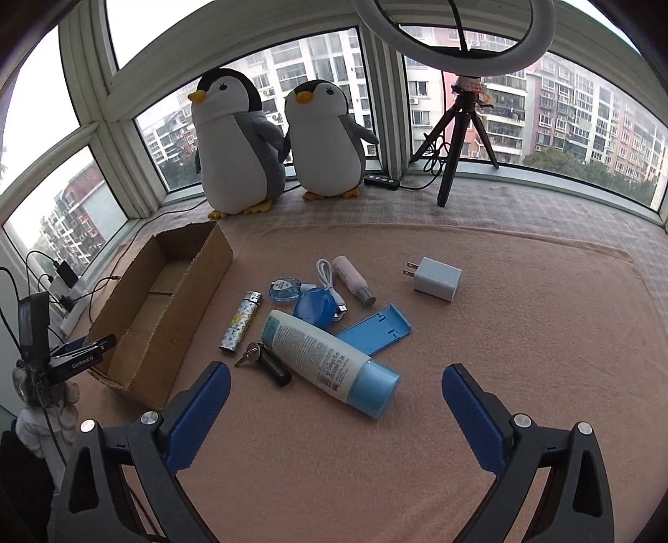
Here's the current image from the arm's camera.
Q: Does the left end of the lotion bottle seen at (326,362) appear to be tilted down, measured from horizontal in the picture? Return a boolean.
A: false
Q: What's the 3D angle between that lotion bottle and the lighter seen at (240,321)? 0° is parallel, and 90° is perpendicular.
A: 68 degrees
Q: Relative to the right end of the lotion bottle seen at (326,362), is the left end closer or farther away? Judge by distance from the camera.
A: farther away
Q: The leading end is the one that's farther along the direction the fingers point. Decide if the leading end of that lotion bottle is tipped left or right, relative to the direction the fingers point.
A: left
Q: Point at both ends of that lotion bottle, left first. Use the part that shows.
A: (264,321) and (391,399)
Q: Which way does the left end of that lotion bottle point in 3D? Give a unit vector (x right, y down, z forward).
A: (-0.79, -0.32, 0.53)
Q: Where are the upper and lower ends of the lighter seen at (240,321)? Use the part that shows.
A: (256,290) and (225,351)
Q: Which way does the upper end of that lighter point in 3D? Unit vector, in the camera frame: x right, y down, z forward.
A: (0.25, -0.71, 0.66)
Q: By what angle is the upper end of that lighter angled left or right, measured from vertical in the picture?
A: 27 degrees right
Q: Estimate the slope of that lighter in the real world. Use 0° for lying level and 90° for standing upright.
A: 1 degree
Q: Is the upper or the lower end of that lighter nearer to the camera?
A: the lower end
